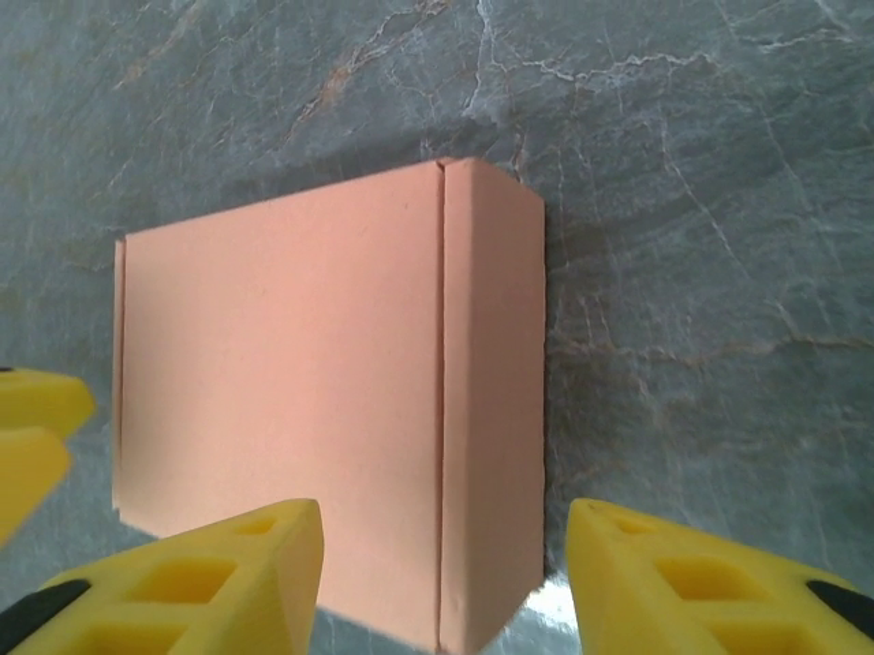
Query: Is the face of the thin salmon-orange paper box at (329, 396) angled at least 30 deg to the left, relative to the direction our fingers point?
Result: Yes.
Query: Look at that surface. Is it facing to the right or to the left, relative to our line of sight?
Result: To the left.
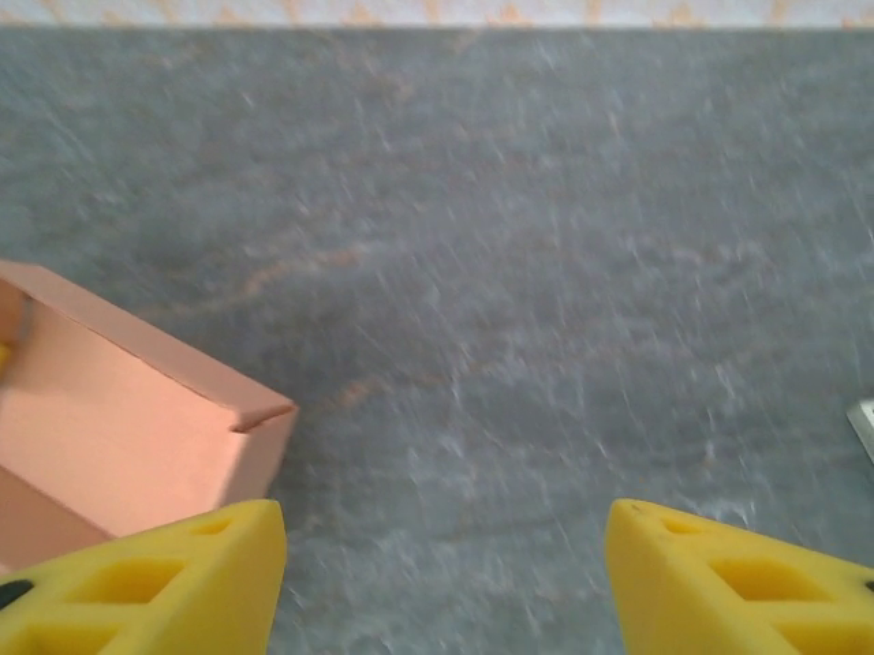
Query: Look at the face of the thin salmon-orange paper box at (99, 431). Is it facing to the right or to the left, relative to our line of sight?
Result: To the left.
